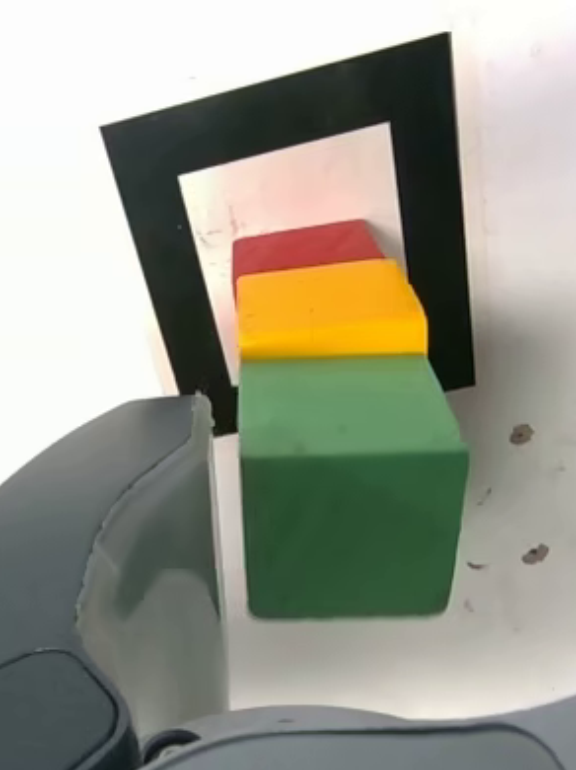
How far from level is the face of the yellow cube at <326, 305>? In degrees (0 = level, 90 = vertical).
89°

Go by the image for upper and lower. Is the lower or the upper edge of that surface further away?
Upper

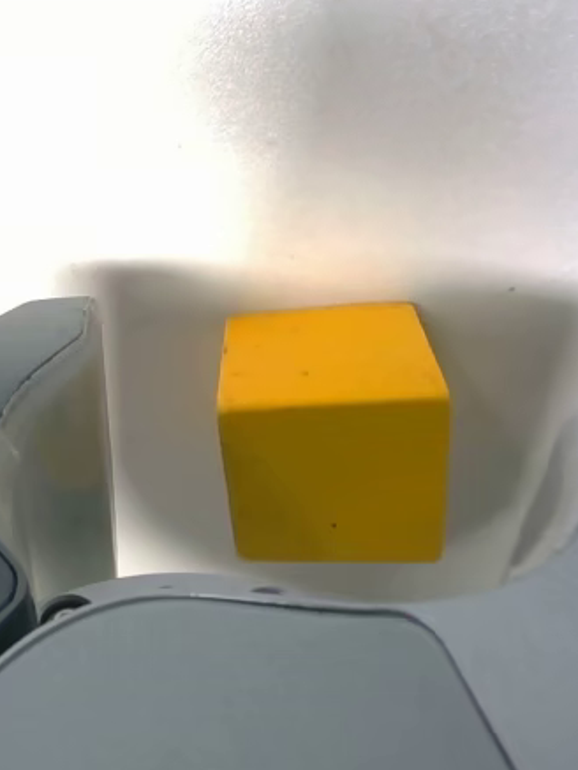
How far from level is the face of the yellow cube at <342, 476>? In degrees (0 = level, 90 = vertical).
4°

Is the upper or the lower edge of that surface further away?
Lower

